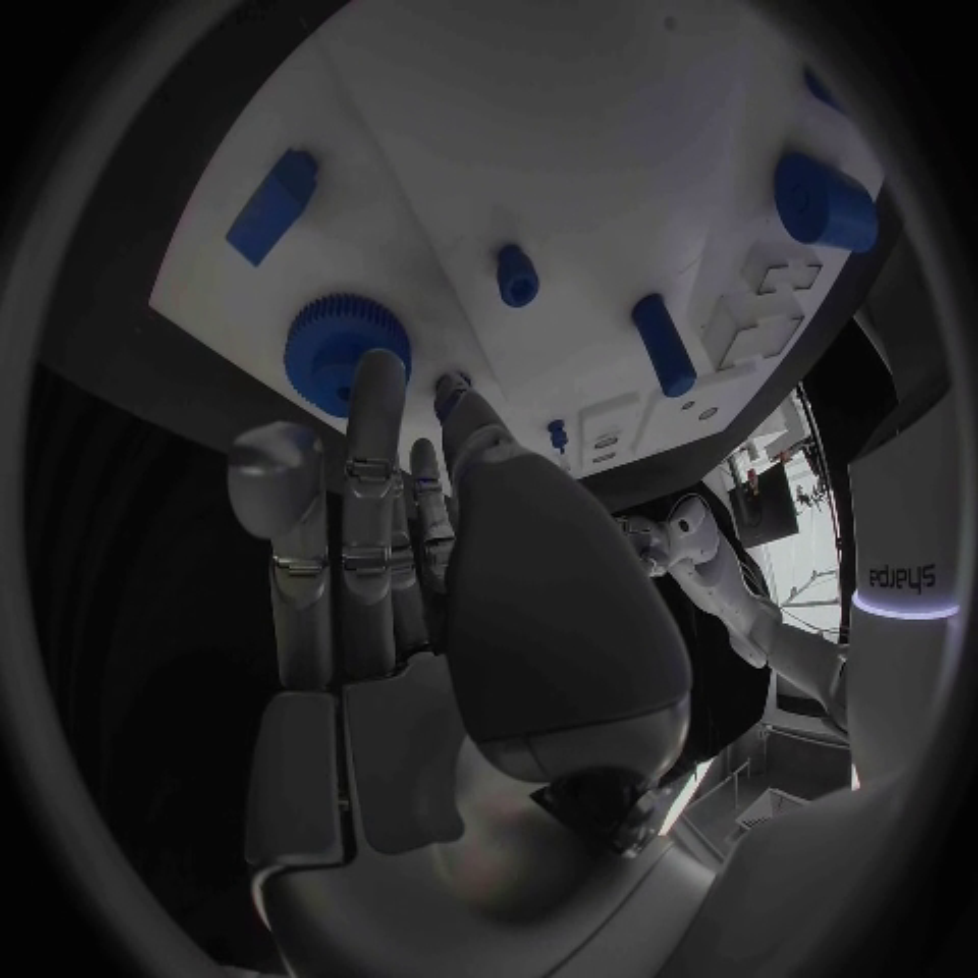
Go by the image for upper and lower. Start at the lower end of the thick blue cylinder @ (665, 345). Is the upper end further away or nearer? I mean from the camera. further away
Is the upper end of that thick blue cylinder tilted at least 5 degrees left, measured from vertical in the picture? yes
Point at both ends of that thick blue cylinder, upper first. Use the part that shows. (643, 298) and (684, 393)
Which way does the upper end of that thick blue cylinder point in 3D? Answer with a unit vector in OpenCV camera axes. (-0.20, -0.95, 0.25)
